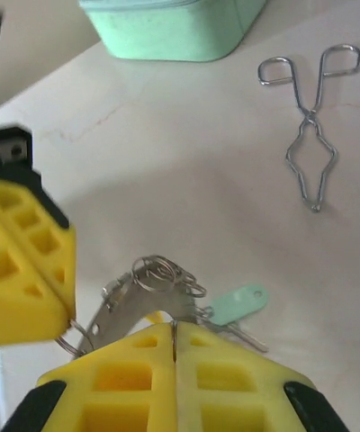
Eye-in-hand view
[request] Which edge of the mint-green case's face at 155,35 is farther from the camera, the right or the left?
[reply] left
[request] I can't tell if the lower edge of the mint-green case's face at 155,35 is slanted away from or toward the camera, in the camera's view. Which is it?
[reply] away
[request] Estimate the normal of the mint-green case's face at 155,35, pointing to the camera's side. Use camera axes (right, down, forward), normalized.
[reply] (-0.49, 0.80, -0.33)
